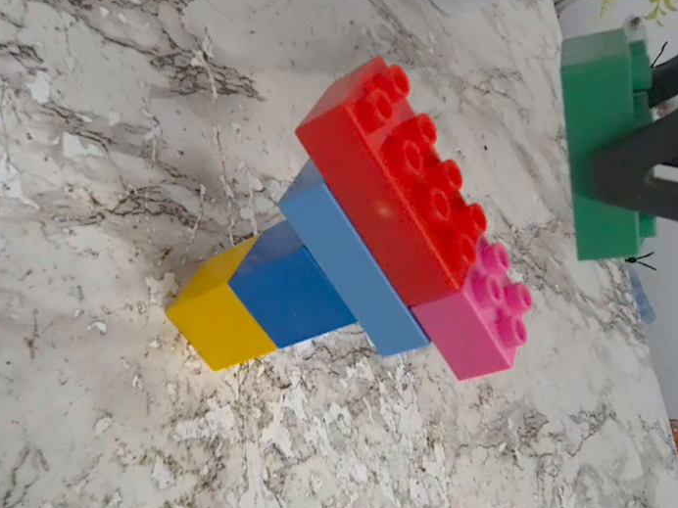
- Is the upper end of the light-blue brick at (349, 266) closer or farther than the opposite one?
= closer
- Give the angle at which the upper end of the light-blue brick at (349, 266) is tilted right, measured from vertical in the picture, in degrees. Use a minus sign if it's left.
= -34
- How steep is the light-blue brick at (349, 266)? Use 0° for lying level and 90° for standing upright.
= 2 degrees
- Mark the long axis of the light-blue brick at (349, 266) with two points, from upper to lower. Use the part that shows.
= (289, 176) and (411, 356)
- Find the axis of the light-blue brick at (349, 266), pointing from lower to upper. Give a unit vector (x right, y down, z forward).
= x=-0.55, y=-0.75, z=-0.37
